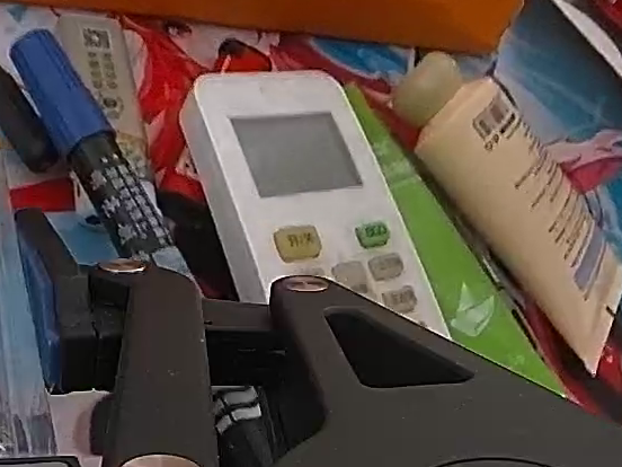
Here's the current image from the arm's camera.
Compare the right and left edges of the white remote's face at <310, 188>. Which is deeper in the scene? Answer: Right.
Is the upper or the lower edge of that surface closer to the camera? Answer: Lower.
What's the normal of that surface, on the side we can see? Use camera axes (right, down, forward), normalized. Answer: [0.48, -0.50, -0.72]
